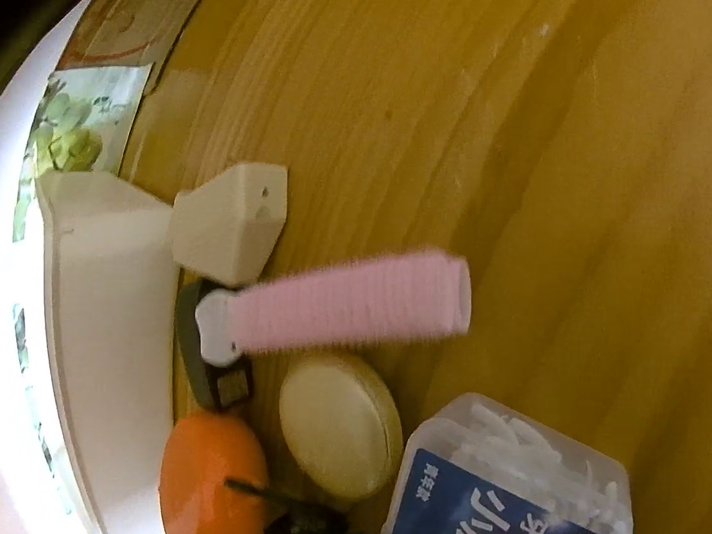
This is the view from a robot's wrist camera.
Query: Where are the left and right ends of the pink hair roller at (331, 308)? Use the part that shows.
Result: (194, 333) and (471, 295)
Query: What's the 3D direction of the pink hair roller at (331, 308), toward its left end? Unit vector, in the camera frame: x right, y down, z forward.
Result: [-0.81, 0.12, 0.57]
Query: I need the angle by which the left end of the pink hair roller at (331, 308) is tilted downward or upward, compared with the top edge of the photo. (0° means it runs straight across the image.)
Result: 8° down.
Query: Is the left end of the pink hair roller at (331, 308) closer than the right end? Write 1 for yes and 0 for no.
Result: 0
